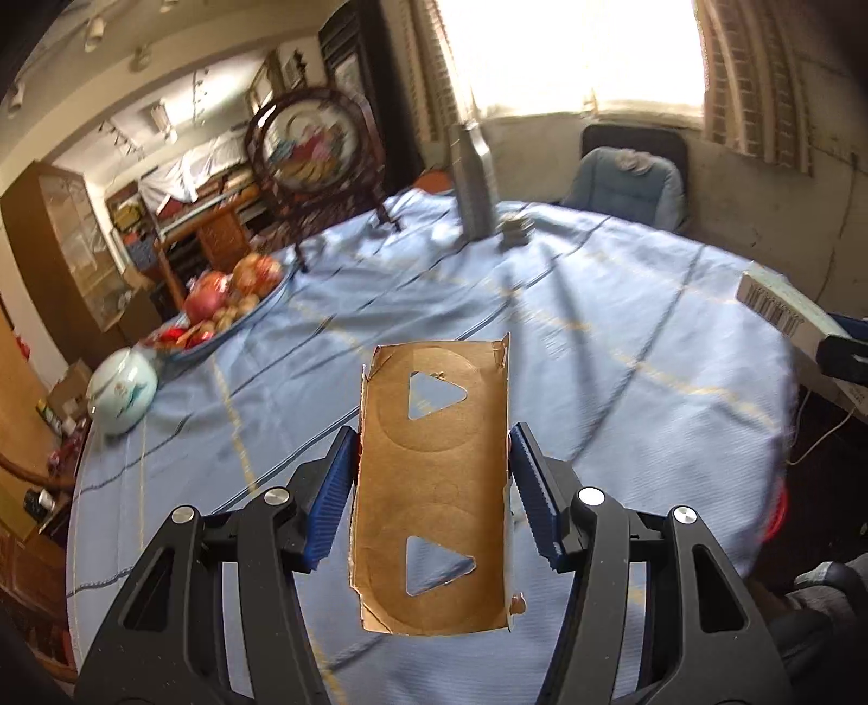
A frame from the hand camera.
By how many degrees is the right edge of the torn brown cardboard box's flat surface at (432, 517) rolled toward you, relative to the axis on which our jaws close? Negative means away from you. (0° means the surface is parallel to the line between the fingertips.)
4
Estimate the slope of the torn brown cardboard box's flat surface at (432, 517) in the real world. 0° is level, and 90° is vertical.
21 degrees
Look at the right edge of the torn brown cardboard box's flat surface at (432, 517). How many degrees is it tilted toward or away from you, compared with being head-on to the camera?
4 degrees toward
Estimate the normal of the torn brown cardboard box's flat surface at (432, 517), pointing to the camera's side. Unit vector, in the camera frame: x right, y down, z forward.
x=-0.06, y=-0.53, z=-0.84
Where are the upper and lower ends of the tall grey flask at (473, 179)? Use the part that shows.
(463, 121) and (482, 239)
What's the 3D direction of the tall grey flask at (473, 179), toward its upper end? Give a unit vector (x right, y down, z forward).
x=-0.17, y=-0.83, z=-0.52
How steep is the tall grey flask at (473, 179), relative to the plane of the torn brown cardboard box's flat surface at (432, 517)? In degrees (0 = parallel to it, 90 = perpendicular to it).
64 degrees
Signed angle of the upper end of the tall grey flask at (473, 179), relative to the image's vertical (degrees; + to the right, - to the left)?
-9
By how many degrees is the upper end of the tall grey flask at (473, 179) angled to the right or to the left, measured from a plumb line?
3 degrees right
